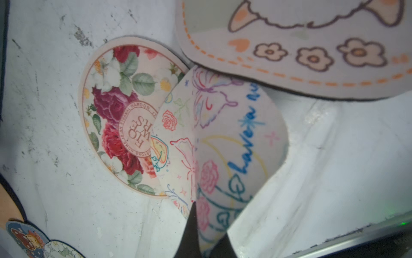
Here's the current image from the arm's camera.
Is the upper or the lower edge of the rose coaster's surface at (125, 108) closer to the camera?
Upper.
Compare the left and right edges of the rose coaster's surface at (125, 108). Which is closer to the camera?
Right.
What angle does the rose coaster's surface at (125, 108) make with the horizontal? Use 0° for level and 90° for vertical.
0°.
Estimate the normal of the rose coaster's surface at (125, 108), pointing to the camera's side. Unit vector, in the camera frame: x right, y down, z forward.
[-0.27, 0.30, -0.91]
